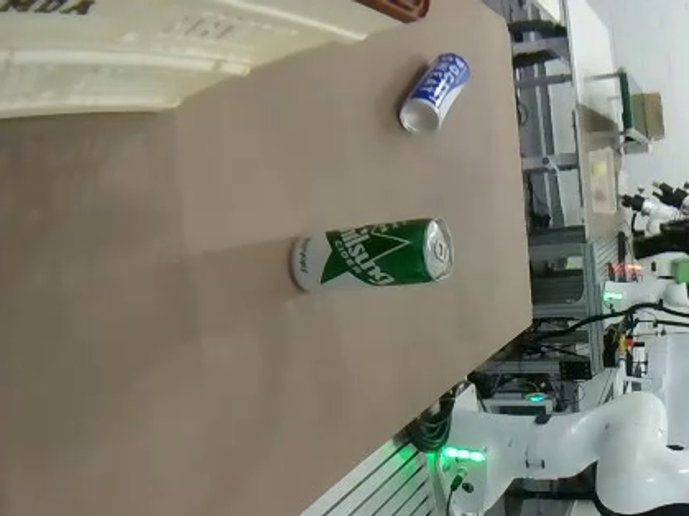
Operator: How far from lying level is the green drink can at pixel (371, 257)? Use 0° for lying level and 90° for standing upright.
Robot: 89 degrees
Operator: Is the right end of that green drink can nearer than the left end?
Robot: yes
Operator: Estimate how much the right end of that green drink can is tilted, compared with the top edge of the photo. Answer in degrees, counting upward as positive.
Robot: 6
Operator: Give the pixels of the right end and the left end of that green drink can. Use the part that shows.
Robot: (452, 249) and (290, 267)
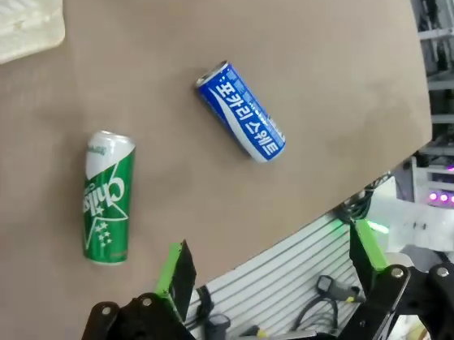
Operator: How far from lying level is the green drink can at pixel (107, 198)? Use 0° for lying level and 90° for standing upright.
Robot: 1 degree
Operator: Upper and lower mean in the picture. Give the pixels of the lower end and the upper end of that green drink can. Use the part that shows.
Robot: (105, 264) and (115, 132)
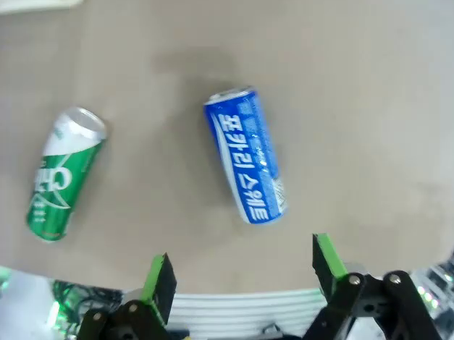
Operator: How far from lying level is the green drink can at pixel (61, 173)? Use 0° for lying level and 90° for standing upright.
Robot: 0 degrees
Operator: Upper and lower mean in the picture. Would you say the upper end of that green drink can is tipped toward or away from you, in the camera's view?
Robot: toward
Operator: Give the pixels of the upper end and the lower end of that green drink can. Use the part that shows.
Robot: (84, 109) and (44, 240)
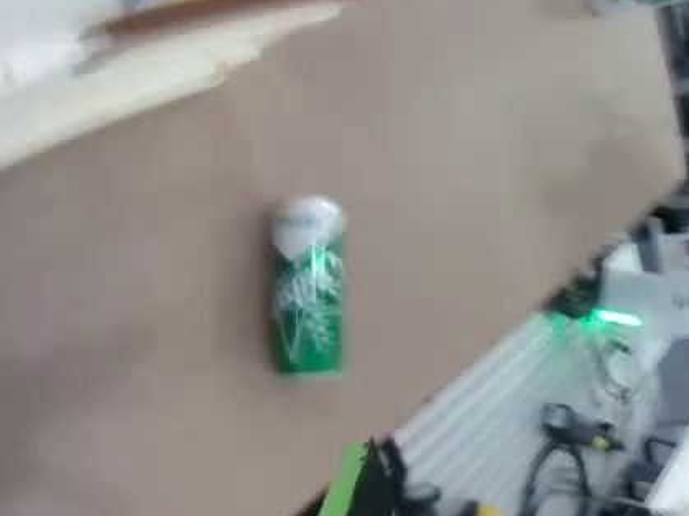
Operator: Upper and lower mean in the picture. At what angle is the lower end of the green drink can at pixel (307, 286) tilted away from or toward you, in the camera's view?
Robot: away by 3 degrees
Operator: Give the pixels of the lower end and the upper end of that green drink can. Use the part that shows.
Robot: (308, 376) and (309, 197)
